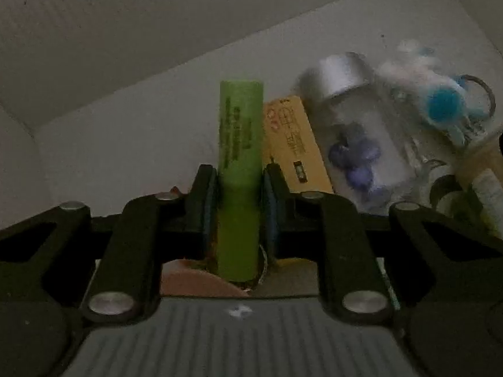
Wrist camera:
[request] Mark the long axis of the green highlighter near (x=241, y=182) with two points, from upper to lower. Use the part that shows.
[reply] (x=244, y=80) and (x=237, y=282)
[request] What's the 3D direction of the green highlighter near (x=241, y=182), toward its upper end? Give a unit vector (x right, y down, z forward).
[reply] (0.04, -0.99, -0.16)
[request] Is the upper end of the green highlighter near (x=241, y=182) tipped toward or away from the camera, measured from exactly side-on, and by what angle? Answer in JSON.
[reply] {"direction": "toward", "degrees": 9}
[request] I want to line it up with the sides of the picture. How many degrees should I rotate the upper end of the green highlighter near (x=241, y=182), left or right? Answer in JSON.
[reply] {"turn": "left", "degrees": 2}
